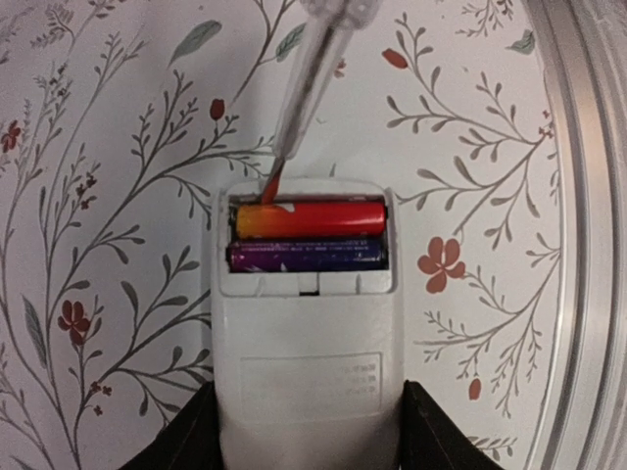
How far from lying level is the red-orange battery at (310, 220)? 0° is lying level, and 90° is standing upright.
1°
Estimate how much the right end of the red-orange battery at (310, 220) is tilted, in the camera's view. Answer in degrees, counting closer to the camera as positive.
-5
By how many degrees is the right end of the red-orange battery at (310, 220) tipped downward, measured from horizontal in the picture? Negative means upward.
-2
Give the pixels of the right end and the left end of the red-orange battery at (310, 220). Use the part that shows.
(385, 218) and (235, 223)
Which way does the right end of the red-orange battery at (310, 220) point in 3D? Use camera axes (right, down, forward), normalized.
x=1.00, y=-0.04, z=0.09
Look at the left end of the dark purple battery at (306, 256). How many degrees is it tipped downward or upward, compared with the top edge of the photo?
down by 1°
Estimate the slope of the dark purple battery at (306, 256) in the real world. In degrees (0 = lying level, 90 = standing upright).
1°
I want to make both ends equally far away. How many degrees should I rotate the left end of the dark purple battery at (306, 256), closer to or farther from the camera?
turn it farther from the camera by 4°
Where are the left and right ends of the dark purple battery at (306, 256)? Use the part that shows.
(228, 258) and (384, 254)
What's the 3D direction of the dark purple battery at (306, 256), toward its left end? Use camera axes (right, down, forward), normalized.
x=-1.00, y=0.02, z=-0.09
